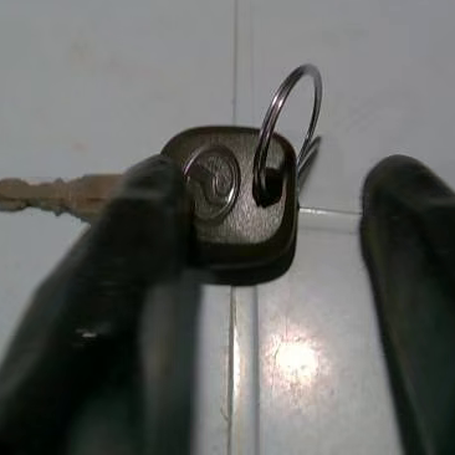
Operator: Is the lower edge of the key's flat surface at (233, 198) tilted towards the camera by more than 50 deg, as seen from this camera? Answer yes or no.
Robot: no
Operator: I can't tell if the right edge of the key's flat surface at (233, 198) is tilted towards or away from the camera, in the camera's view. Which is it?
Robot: towards the camera
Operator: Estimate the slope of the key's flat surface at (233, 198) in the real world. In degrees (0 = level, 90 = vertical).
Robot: 3 deg
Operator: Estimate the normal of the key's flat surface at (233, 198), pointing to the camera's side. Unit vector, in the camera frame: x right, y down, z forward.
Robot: (-0.14, -0.49, -0.86)
